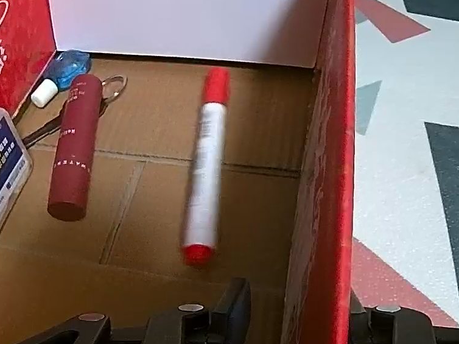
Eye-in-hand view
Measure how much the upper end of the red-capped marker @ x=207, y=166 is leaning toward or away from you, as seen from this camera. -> Away by 41 degrees.
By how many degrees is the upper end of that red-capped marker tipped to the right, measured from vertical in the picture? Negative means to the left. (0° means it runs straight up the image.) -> 6
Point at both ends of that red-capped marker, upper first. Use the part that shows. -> x=219, y=67 and x=197, y=266
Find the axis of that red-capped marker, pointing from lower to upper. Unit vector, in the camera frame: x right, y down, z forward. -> (0.06, -0.78, 0.62)
